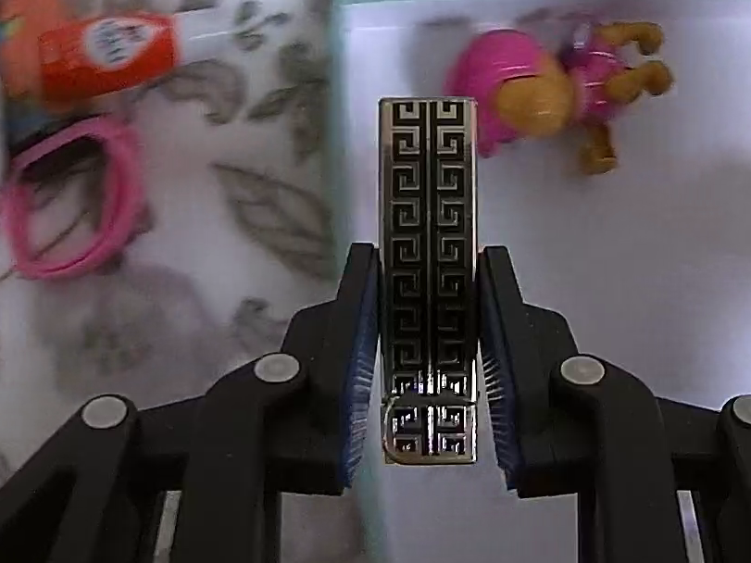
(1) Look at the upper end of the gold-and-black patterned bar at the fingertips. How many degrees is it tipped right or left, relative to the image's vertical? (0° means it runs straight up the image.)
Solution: 0 deg
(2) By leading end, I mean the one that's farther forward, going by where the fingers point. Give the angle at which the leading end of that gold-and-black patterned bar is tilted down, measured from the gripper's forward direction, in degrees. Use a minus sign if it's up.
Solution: -64
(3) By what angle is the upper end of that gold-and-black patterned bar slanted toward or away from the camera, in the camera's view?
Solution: 7 deg toward the camera
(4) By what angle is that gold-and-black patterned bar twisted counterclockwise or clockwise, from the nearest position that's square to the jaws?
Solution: 0 deg
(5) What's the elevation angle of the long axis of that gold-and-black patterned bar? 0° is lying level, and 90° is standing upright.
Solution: 9 deg
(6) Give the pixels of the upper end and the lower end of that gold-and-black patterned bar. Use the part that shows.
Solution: (430,98) and (428,464)
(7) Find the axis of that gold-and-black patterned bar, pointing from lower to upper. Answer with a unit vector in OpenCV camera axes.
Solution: (0.01, -0.99, -0.11)
